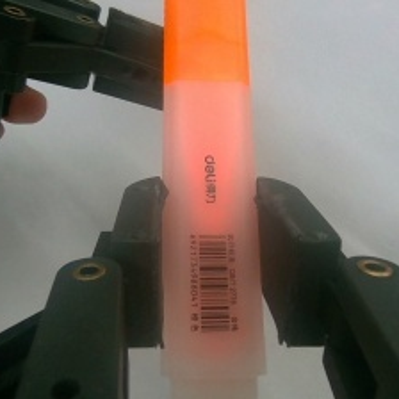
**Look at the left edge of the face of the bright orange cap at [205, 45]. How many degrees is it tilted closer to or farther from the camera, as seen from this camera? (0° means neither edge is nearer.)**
4° closer

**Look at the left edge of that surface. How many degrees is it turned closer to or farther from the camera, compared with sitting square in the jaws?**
0°

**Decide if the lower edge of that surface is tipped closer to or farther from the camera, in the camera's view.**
closer

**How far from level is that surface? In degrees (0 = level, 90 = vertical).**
27°

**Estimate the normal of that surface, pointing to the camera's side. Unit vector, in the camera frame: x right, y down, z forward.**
(0.06, -0.18, -0.98)

